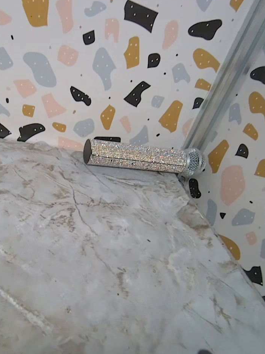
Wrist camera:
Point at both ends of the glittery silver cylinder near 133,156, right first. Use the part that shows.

188,163 and 83,150

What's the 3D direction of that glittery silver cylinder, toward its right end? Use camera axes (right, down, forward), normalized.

x=0.87, y=0.10, z=0.48

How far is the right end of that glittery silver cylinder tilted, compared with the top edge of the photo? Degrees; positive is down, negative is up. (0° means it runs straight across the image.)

7

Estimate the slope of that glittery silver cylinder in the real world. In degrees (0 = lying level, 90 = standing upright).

0°

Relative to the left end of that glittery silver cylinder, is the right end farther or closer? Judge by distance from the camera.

Farther

